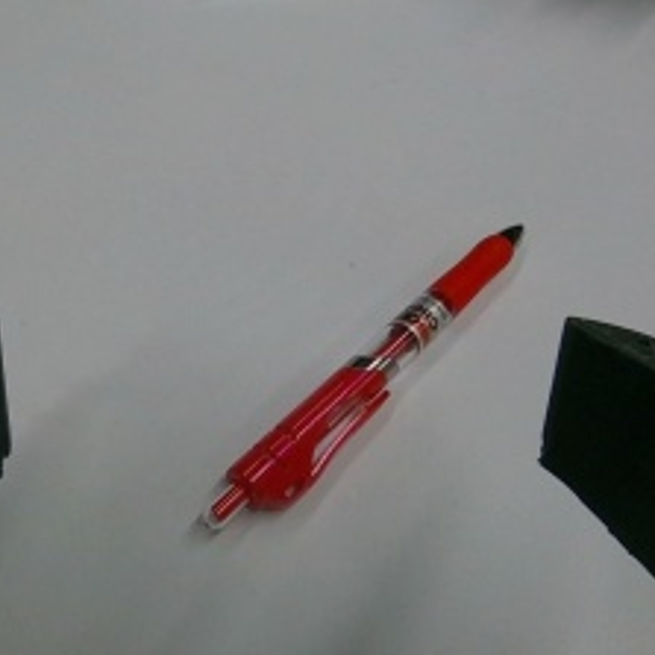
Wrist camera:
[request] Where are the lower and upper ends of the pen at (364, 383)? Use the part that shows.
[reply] (215, 534) and (518, 225)
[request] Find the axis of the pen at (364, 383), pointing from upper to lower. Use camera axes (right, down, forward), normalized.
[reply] x=-0.60, y=0.55, z=-0.58
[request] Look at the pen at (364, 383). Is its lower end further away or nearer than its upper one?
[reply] nearer
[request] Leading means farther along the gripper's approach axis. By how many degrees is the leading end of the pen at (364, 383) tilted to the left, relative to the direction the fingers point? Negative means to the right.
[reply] -48
